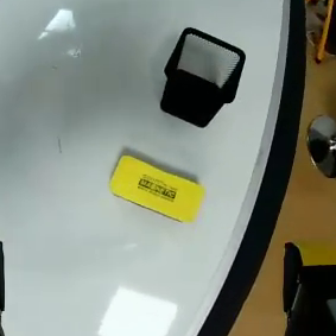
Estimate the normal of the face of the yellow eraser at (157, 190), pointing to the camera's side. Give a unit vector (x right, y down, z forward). x=0.14, y=-0.17, z=-0.98
